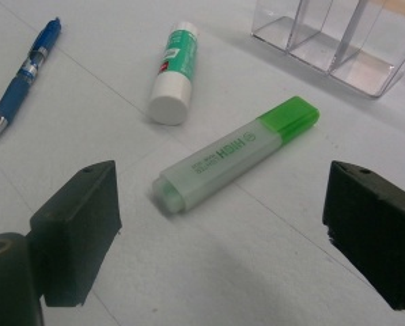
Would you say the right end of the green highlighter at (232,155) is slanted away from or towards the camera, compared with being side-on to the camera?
away

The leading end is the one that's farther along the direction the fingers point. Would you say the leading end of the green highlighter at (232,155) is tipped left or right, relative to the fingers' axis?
right

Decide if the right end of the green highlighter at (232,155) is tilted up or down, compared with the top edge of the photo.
up

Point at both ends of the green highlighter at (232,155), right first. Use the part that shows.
(314,105) and (156,202)

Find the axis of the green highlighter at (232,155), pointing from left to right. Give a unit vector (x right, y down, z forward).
x=0.78, y=-0.46, z=0.43

